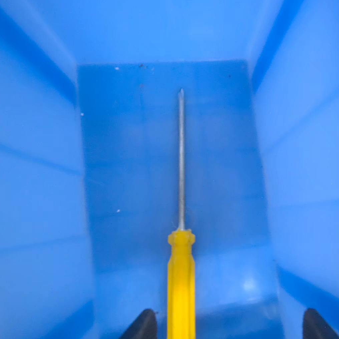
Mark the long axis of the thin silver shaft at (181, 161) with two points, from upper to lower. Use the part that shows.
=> (181, 88) and (182, 230)
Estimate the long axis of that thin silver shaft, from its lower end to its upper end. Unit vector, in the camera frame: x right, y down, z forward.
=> [0.01, -0.99, 0.16]
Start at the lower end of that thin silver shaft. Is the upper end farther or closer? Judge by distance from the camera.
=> Farther
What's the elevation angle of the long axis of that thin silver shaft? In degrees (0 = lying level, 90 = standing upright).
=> 0°
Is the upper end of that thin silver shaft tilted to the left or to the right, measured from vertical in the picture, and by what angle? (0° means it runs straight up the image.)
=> 0°
